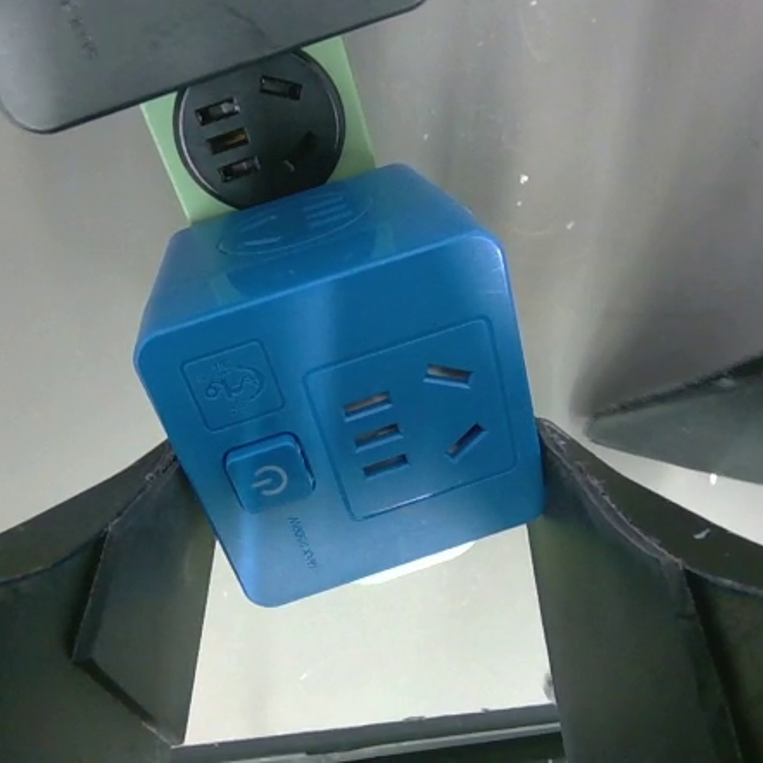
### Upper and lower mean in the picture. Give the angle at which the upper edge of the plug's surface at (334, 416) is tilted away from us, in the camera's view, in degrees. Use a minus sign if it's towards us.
-28

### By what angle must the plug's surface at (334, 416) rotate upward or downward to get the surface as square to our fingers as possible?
Turn it 27° downward.

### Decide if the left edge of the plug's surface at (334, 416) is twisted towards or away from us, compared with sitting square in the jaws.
Towards us.

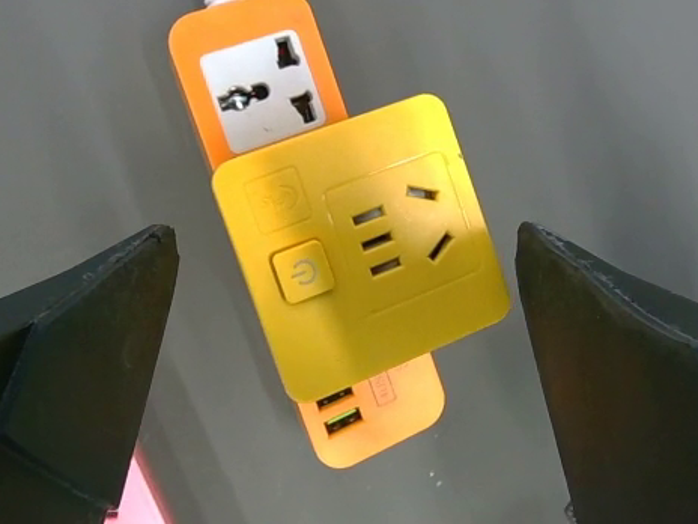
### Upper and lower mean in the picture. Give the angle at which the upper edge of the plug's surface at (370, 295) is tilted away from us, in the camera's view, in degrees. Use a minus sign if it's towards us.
-12

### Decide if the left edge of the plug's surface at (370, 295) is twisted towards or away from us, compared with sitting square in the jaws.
Towards us.

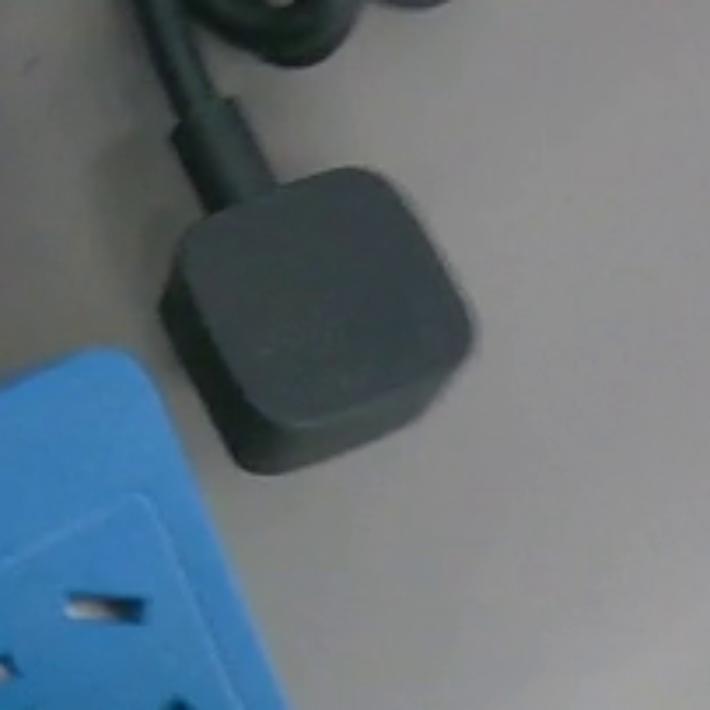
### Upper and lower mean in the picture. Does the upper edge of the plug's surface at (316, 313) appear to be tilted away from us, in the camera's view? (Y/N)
Y

